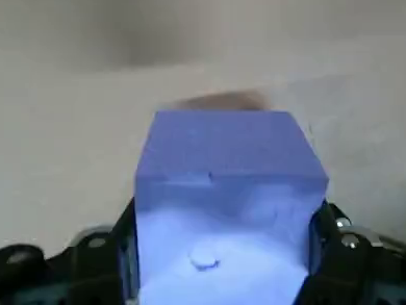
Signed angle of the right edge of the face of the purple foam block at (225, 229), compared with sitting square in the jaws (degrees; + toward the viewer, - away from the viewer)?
-7

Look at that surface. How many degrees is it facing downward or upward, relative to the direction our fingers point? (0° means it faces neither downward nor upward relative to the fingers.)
4° down

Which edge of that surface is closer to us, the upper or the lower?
Upper

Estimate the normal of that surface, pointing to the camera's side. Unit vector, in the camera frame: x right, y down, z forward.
x=-0.01, y=0.40, z=-0.92

